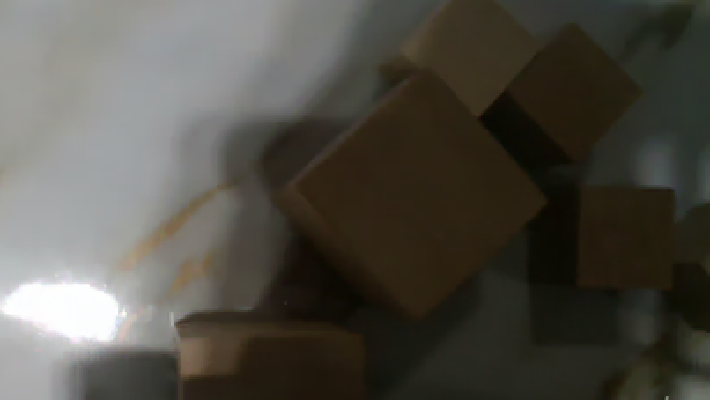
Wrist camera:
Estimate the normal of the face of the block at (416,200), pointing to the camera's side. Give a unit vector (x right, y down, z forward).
(0.25, -0.07, -0.97)
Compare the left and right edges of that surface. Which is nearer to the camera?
left
